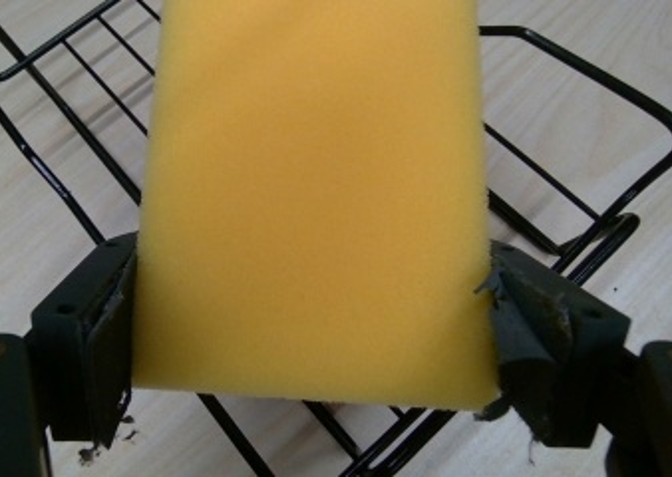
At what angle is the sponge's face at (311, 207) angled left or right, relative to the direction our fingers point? left by 2°
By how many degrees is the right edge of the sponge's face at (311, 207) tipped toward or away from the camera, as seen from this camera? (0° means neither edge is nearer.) away by 5°
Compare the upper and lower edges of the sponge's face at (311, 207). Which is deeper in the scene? upper
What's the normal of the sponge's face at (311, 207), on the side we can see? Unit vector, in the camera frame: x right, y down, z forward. x=0.13, y=-0.08, z=-0.99
